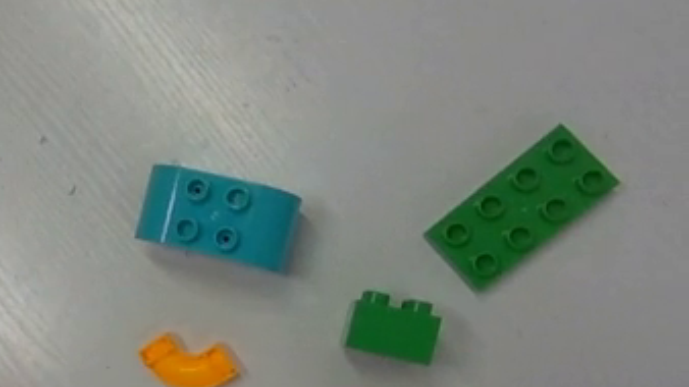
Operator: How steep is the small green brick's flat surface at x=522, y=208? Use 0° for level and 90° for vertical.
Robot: 3 degrees
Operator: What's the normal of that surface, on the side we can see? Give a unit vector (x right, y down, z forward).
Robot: [0.04, -0.18, -0.98]
